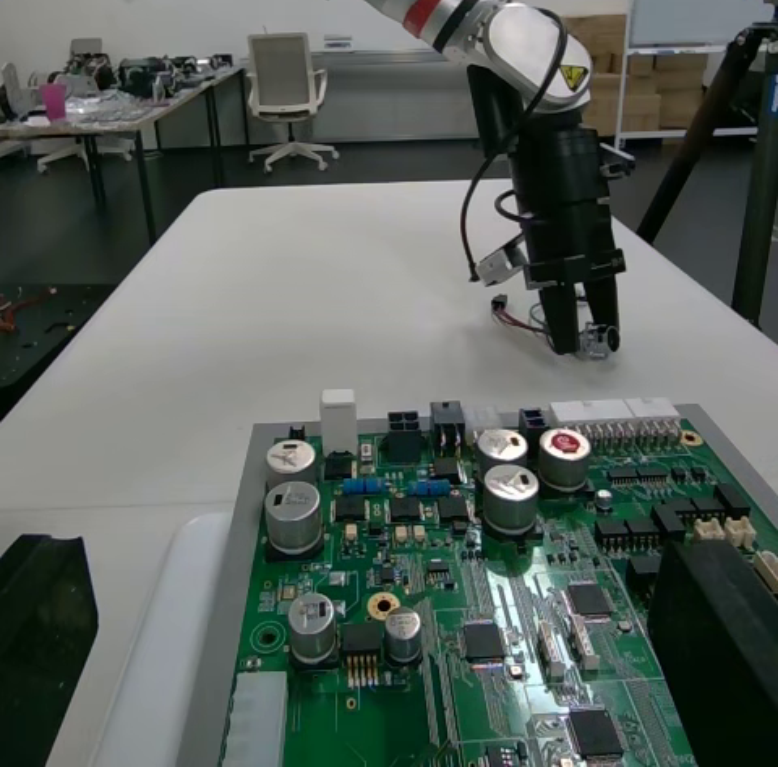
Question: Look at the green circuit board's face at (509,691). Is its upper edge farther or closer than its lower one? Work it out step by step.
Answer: Normal (right, down, forward): [-0.02, -0.84, -0.54]
Result: farther

